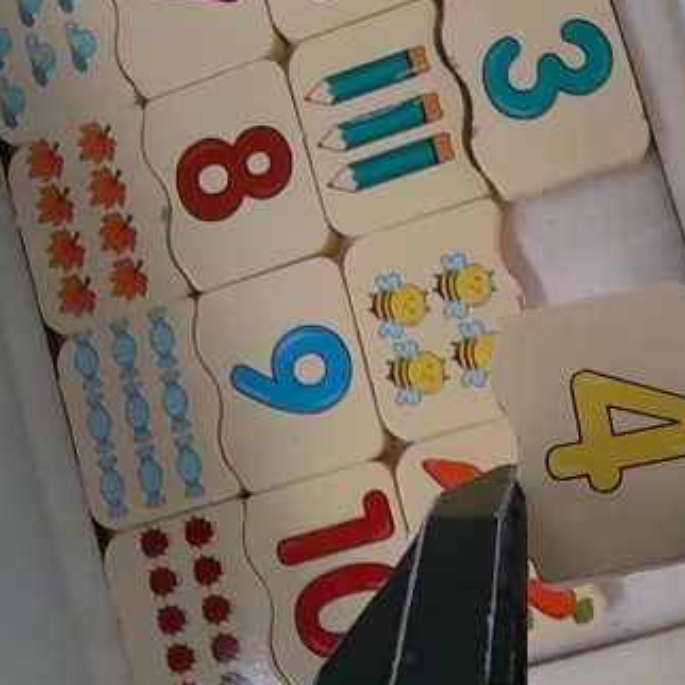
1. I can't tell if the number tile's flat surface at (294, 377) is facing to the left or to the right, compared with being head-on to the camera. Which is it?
Left.
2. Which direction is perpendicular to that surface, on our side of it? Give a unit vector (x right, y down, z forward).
(-0.36, -0.10, -0.93)
